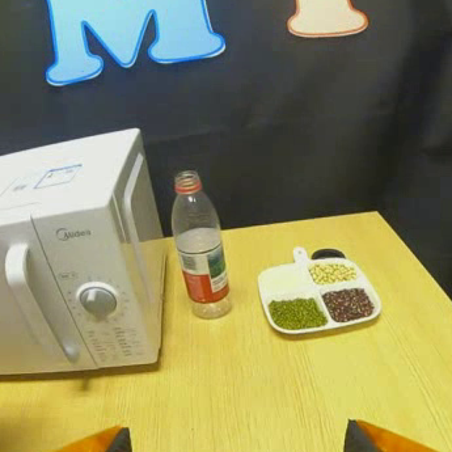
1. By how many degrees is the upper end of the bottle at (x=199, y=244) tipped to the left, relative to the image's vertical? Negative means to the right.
12
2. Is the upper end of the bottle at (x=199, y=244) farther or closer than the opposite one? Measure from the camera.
closer
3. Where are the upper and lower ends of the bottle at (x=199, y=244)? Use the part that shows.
(x=184, y=171) and (x=215, y=318)
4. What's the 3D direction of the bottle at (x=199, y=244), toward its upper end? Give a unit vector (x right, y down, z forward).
[-0.15, -0.95, -0.29]
